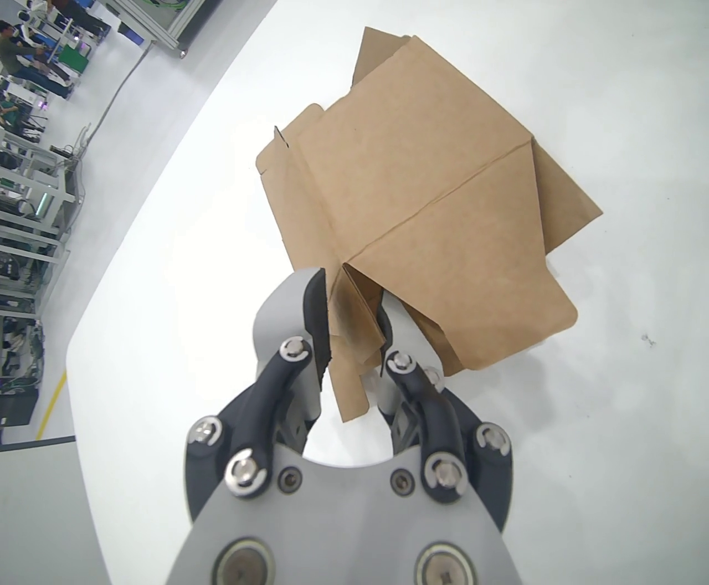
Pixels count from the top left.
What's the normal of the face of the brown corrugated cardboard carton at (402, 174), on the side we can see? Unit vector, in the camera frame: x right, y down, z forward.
[-0.40, -0.16, -0.90]
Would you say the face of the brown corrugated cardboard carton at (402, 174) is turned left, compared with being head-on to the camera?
yes
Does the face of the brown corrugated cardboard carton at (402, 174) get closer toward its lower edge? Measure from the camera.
yes
